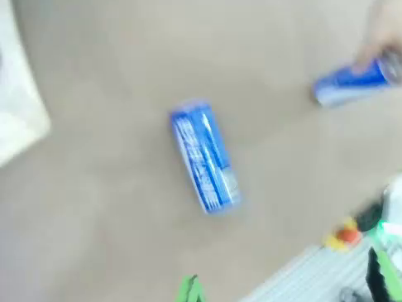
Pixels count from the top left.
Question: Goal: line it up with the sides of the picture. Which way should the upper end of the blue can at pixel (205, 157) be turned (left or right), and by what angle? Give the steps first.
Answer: Ends: upper (187, 104); lower (224, 210)
Result: Turn it right by 19 degrees.

